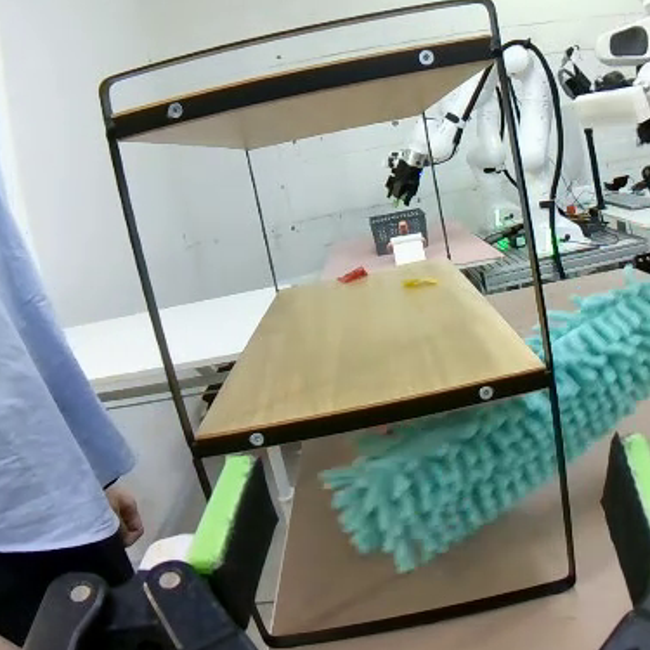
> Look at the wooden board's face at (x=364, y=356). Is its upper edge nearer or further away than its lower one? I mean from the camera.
Further away
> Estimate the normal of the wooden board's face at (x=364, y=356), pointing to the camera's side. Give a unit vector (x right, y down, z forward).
(-0.21, -0.95, -0.25)
